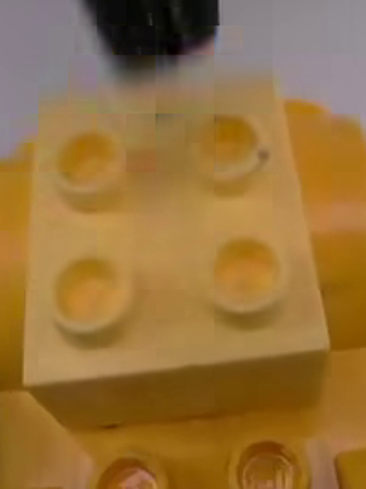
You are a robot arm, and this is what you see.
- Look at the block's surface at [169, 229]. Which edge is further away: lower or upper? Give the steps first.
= Normal (right, down, forward): (-0.11, -0.29, -0.95)
Result: upper
